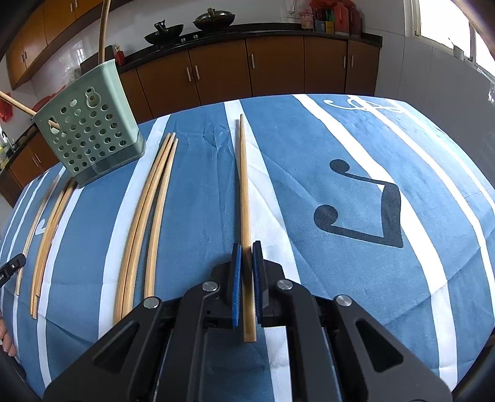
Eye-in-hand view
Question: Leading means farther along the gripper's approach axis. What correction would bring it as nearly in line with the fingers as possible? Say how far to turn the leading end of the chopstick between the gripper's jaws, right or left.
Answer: Turn it 3 deg right

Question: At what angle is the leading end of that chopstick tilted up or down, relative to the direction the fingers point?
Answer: 34 deg up

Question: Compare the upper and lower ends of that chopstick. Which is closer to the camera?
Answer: Lower

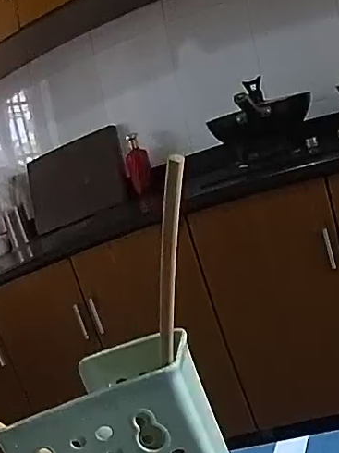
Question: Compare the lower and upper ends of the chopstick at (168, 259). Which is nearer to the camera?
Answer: Upper

